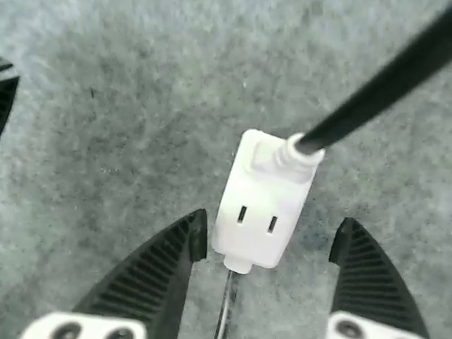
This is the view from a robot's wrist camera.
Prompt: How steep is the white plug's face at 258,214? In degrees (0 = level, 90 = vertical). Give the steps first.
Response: Normal (right, down, forward): (-0.15, 0.14, -0.98)
Up: (-0.05, 0.10, -0.99)
Result: 6 degrees

